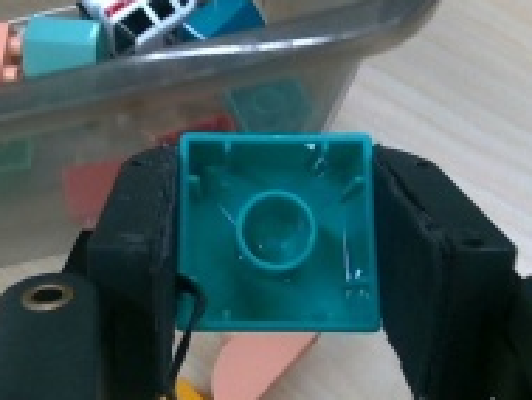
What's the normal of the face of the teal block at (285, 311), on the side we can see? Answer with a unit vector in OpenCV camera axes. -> x=0.04, y=-0.25, z=-0.97
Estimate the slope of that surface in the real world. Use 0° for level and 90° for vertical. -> 10 deg.
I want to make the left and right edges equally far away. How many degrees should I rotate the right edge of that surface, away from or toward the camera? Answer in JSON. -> {"turn": "toward", "degrees": 4}
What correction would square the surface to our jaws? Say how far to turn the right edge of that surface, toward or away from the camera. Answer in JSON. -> {"turn": "away", "degrees": 2}
